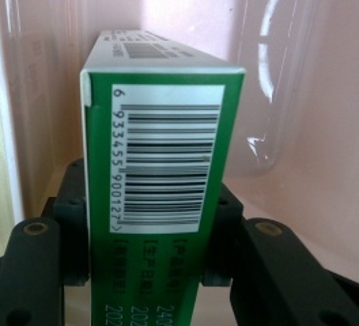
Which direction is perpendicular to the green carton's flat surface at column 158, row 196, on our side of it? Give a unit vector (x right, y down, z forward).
[0.25, 0.39, -0.89]
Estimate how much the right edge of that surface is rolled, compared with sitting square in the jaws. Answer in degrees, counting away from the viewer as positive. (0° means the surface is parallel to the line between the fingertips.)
2
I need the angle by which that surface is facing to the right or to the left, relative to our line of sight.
12 degrees right
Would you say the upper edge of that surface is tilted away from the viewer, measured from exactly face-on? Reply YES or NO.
NO
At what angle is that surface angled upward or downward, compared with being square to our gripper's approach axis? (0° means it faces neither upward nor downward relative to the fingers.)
5 degrees down
